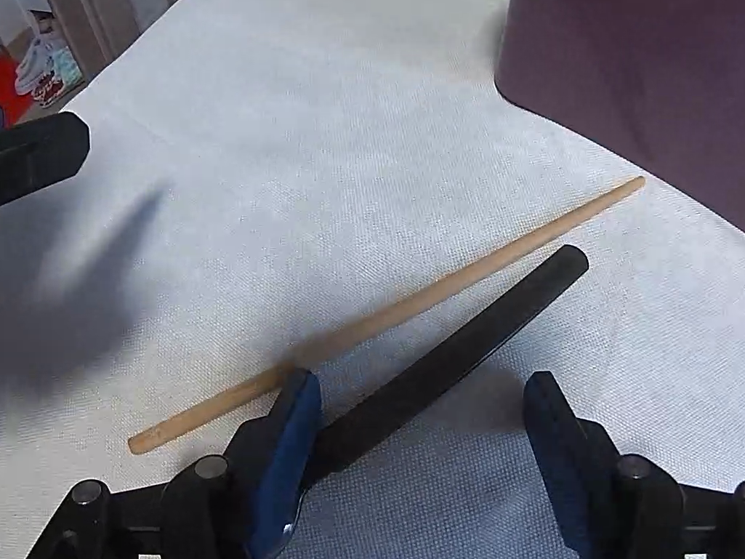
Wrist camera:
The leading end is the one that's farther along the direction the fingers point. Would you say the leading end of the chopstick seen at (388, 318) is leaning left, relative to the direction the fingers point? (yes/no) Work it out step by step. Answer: Ends: right (644, 178); left (129, 448)
Axis, left to right (right, down, forward): x=0.88, y=-0.44, z=0.17
Fingers: x=0.10, y=-0.29, z=0.95
Result: No
